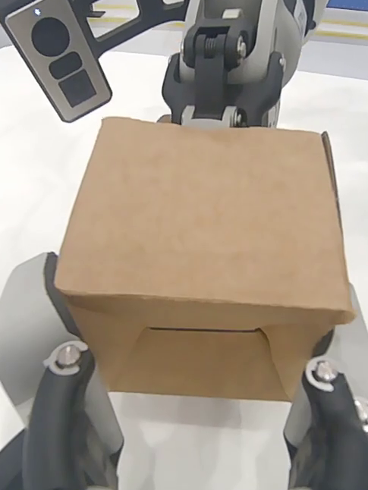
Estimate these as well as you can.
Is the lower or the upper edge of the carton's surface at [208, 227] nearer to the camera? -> The lower edge
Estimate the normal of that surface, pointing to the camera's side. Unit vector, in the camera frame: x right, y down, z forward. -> (-0.01, -0.65, -0.76)
